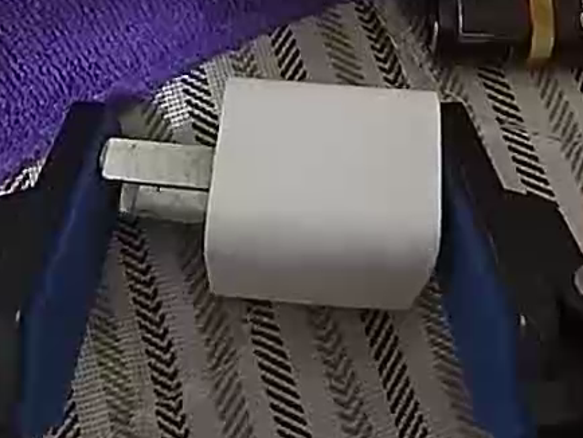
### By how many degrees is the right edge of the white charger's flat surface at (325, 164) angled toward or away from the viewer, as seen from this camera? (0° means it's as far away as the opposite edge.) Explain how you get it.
Normal (right, down, forward): [0.02, -0.24, -0.97]
Result: 3 degrees away from the viewer

